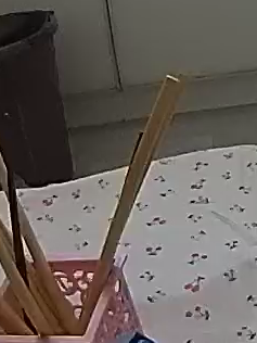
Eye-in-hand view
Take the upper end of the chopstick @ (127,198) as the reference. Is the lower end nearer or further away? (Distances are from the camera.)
Further away.
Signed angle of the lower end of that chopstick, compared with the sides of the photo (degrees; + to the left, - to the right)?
20
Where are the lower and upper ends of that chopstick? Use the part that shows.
(85,322) and (176,76)
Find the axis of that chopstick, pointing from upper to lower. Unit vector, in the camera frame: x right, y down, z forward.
[-0.36, 0.90, 0.25]
